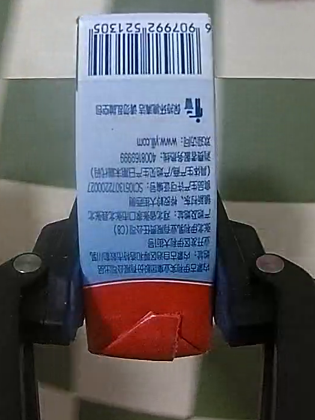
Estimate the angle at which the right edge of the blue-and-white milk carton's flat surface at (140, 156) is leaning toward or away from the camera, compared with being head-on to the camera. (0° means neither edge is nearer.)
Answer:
Toward by 4°.
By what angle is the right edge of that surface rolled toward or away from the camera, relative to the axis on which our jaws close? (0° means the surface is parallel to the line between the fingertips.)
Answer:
Toward by 3°.
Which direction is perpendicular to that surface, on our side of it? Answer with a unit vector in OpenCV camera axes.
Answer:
[-0.02, 0.24, -0.97]
